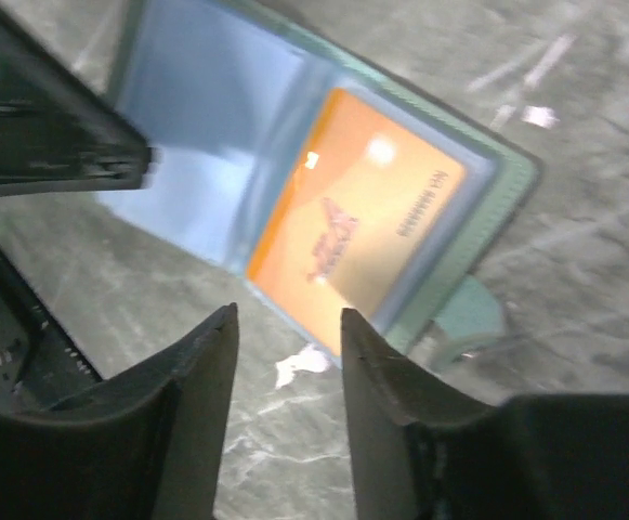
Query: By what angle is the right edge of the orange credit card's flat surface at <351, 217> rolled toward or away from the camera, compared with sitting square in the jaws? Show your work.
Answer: Normal (right, down, forward): x=-0.50, y=0.23, z=-0.84
Line between the fingertips: x=1.00, y=0.00, z=0.01
Result: Toward by 30 deg.
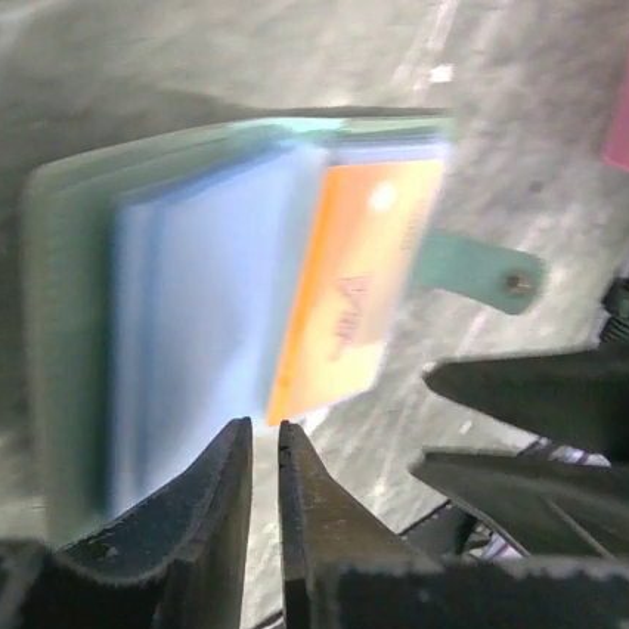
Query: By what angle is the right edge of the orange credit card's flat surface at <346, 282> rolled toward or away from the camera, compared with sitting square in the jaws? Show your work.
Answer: Normal (right, down, forward): x=0.71, y=0.45, z=-0.54
Line between the fingertips: x=1.00, y=0.01, z=0.03
Result: Away by 44 deg.
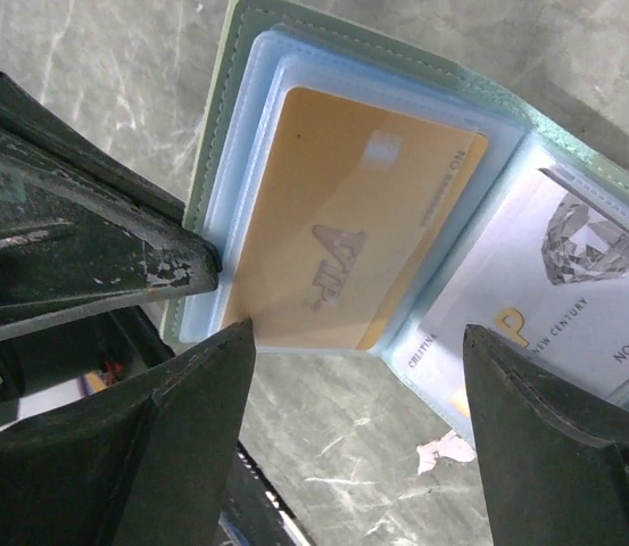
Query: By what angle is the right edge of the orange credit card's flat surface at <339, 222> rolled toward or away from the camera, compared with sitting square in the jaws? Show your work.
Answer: Normal (right, down, forward): x=0.13, y=0.66, z=-0.74
Line between the fingertips: x=0.99, y=0.00, z=-0.13
Result: Away by 13 deg.
